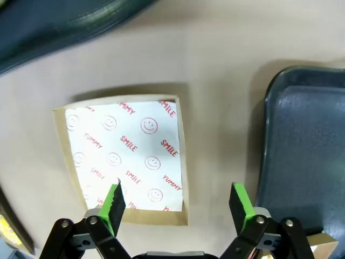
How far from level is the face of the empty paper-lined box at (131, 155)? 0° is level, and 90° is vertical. 1°
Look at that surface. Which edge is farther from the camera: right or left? The left edge
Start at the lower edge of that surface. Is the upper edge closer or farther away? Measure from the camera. Closer
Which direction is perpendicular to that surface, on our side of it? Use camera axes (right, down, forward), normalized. (-0.17, 0.35, -0.92)
